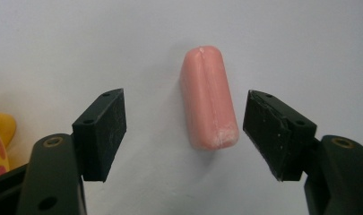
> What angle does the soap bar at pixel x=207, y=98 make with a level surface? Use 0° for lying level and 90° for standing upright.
2°
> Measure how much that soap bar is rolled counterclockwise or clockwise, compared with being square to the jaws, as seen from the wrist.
CCW by 7°
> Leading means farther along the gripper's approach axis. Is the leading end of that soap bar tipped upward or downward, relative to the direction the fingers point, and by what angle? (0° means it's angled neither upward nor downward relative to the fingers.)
Up by 62°
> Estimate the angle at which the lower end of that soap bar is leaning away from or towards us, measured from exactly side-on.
Towards by 12°
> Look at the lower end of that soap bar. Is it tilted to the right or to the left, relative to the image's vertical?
Right
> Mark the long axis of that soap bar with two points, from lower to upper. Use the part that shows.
x=215, y=149 and x=200, y=47
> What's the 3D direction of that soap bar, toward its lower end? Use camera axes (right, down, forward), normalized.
x=0.12, y=0.98, z=-0.17
